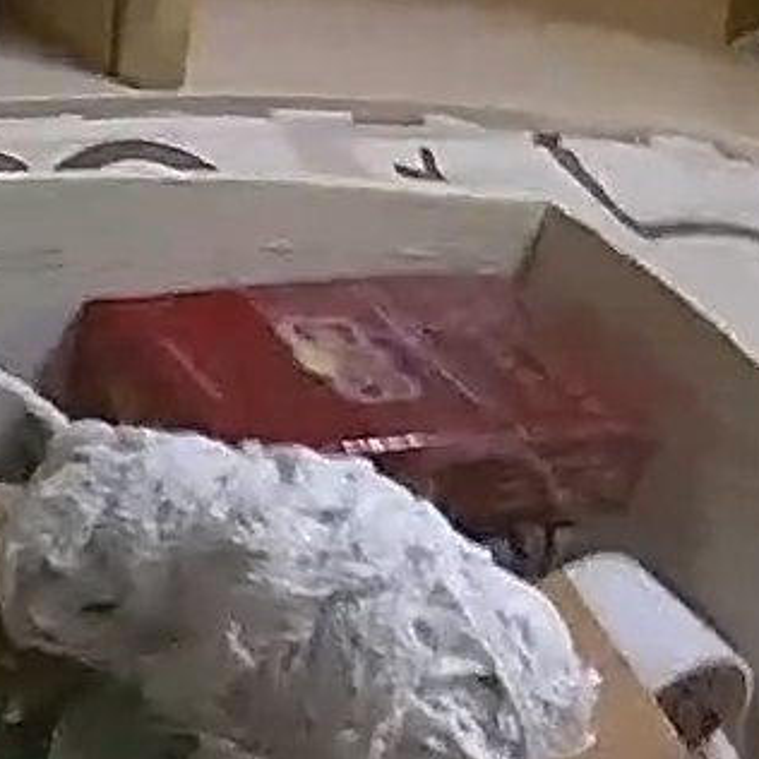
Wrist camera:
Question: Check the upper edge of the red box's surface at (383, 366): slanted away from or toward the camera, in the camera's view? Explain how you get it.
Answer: Normal (right, down, forward): (0.22, -0.85, -0.48)
Result: Away

